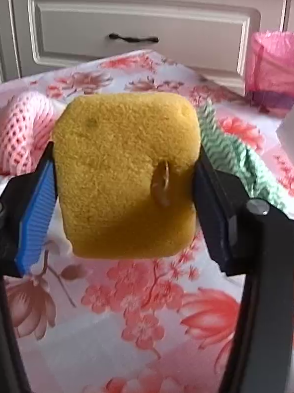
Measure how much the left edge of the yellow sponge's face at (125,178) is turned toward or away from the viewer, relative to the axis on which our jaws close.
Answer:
3 degrees away from the viewer
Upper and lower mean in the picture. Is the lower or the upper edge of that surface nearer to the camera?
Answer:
the upper edge
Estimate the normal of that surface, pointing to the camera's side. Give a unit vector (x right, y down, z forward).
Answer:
x=0.04, y=0.40, z=-0.92
